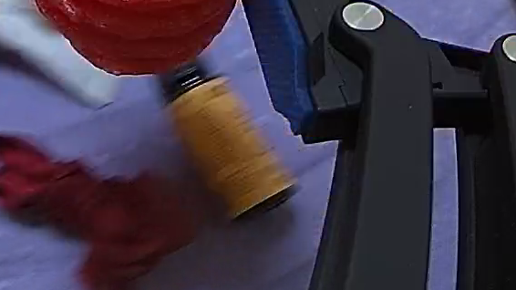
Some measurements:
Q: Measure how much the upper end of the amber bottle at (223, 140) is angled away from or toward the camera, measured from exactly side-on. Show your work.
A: Ends: upper (180, 66); lower (267, 211)
Axis, lower to upper (right, down, forward): [-0.51, -0.85, 0.14]
Result: 11 deg away from the camera.
